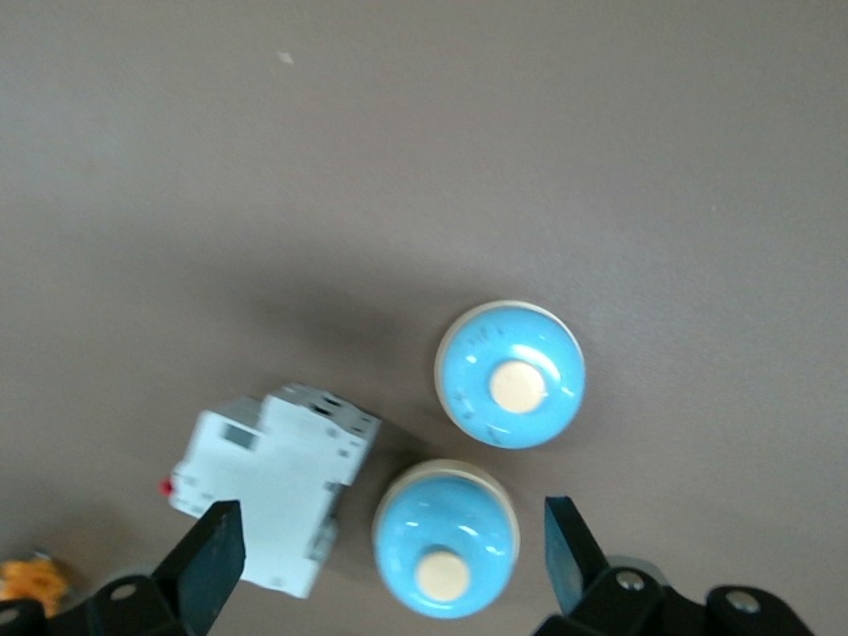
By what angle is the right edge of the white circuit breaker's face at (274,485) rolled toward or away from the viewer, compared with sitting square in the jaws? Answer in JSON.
{"direction": "toward", "degrees": 4}

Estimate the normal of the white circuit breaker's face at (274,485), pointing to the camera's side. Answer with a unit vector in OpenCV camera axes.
[-0.07, 0.04, -1.00]

